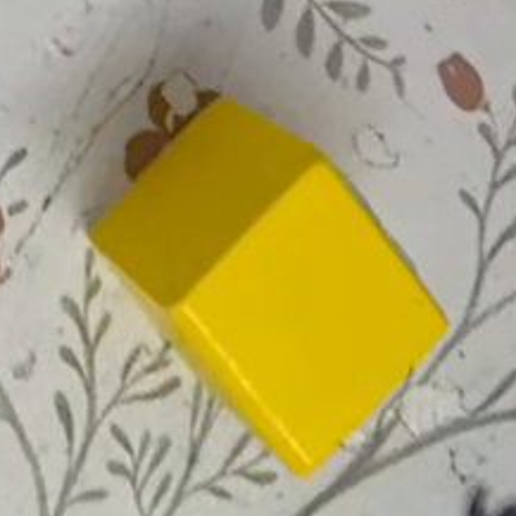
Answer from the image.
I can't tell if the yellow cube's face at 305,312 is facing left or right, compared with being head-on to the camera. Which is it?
Right
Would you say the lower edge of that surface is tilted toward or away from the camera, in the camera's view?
Away from the camera
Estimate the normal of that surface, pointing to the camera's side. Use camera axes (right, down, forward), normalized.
(0.43, 0.29, -0.85)
